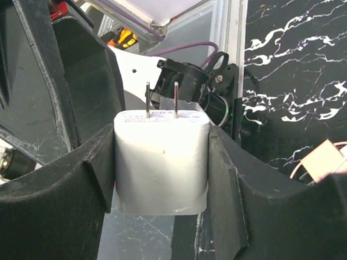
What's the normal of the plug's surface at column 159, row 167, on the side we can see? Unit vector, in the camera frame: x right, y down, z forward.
(-0.01, 0.28, -0.96)
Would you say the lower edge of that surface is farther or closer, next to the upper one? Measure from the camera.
farther
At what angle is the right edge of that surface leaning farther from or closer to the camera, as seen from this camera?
closer by 3°
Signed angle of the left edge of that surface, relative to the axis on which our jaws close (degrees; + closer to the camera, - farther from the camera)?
-1
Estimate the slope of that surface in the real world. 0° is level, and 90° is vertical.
59°
